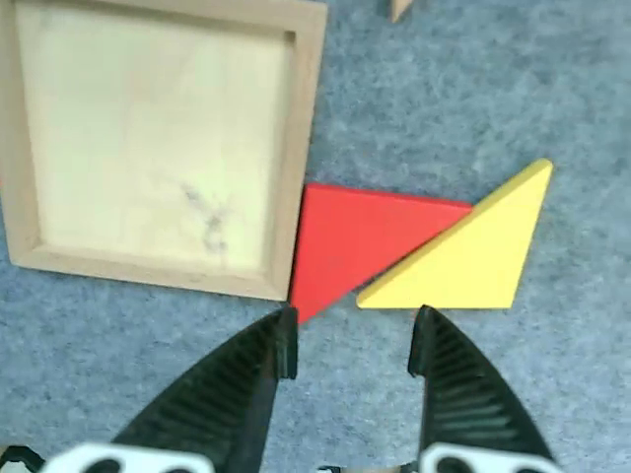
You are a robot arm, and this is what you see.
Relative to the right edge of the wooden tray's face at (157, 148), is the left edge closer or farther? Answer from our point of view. farther
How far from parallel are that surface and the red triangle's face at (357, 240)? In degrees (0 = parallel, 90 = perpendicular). 4 deg
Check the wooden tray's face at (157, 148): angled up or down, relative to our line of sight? down
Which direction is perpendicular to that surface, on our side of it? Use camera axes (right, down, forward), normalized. x=-0.13, y=0.39, z=-0.91
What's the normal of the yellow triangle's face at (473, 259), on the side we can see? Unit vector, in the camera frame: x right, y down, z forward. x=-0.03, y=0.41, z=-0.91
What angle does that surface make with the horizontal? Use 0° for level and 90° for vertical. 2 deg
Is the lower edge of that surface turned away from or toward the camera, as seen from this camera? away
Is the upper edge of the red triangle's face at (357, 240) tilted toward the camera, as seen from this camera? yes
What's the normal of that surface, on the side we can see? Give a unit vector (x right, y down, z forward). x=-0.06, y=0.41, z=-0.91
